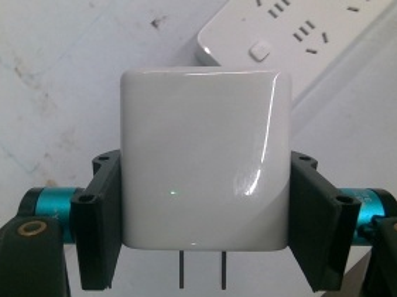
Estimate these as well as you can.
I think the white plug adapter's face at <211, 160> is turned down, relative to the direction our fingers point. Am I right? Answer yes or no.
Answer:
no
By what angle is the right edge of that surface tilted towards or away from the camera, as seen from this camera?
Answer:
4 degrees away
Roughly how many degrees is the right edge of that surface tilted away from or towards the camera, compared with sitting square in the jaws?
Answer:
3 degrees towards
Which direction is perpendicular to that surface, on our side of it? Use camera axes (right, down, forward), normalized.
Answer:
x=0.03, y=-0.01, z=-1.00
